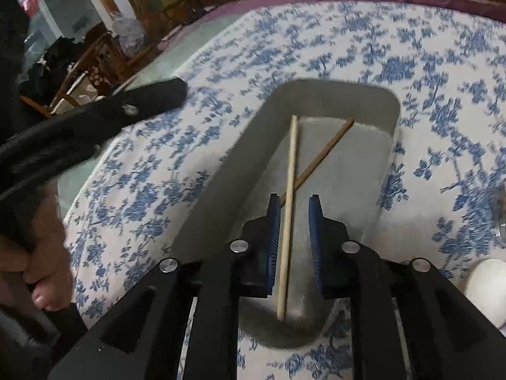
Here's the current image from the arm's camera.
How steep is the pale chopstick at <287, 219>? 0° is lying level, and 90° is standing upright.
3°
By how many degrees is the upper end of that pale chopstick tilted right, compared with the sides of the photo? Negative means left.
4
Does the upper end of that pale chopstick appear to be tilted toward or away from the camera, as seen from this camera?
Away
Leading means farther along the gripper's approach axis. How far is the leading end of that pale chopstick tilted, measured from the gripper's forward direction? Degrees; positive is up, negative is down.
40
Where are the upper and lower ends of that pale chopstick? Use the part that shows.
<295, 115> and <281, 321>
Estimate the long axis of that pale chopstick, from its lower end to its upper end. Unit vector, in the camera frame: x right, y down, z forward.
(0.14, -0.91, 0.39)
